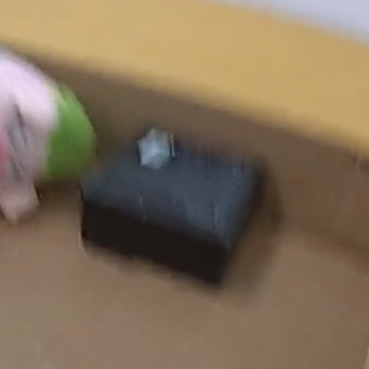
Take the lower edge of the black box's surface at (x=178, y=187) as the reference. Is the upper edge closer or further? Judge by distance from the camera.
Further
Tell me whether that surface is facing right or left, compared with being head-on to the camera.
Right
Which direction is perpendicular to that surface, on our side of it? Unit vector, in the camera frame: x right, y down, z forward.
(0.13, -0.82, -0.56)
